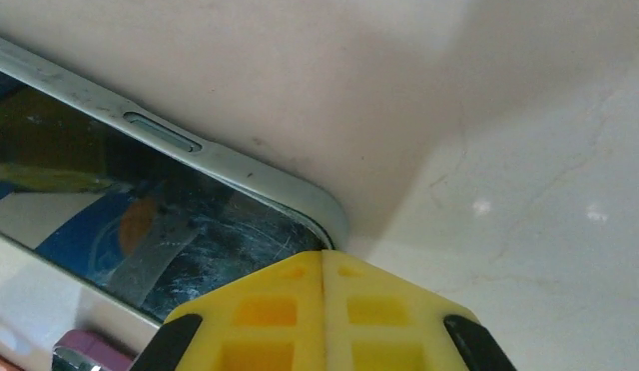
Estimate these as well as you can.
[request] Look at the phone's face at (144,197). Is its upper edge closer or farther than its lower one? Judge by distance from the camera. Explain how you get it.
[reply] Normal (right, down, forward): (-0.27, 0.49, -0.83)
Result: Closer
